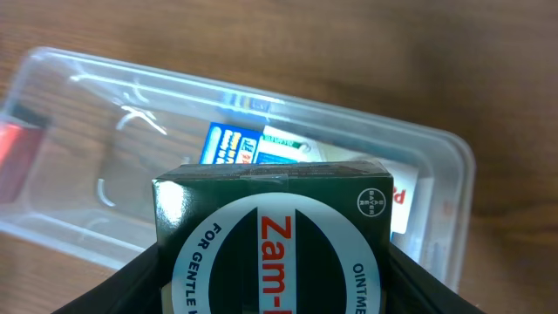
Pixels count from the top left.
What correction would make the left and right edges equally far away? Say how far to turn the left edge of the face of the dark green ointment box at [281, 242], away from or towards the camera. turn it 1 degree away from the camera
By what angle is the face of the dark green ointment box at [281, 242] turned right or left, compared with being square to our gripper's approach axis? 1 degree right
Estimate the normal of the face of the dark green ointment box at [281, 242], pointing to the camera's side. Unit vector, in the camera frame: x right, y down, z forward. (0.01, 0.04, -1.00)
